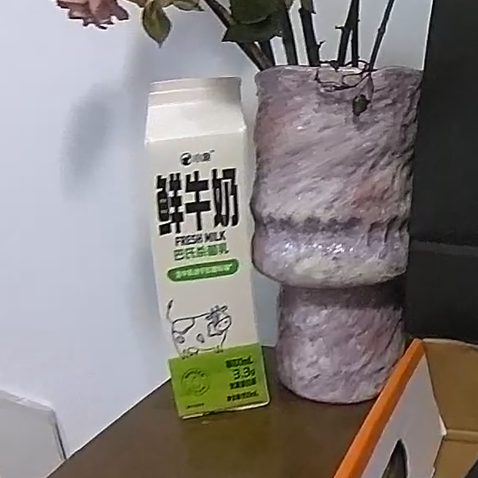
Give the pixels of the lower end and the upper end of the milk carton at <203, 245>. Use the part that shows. <227, 411> and <198, 78>
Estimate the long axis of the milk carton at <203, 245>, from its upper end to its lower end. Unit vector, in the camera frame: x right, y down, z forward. [0.09, 0.98, 0.18]
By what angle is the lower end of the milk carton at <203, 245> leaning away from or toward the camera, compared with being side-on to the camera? Away by 11 deg
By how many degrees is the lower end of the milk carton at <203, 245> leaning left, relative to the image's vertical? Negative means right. -5
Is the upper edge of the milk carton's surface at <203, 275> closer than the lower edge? Yes
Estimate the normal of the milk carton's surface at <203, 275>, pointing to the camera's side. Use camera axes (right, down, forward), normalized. [0.08, 0.19, -0.98]
